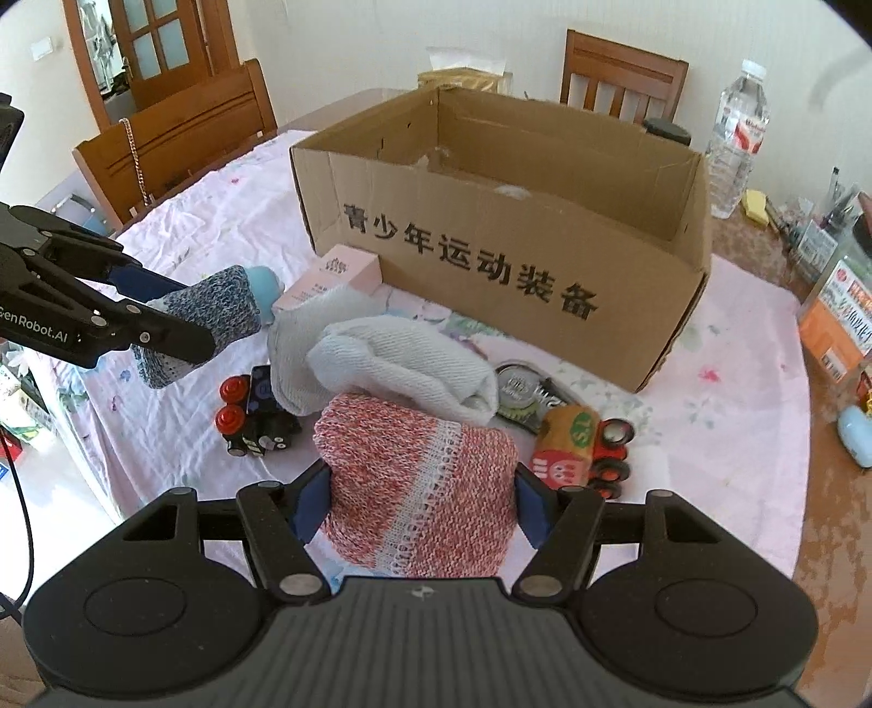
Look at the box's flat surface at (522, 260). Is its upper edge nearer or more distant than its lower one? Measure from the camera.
Nearer.
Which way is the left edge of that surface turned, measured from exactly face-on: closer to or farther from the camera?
Farther.
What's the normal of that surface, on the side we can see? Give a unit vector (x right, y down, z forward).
(-0.53, 0.67, -0.52)
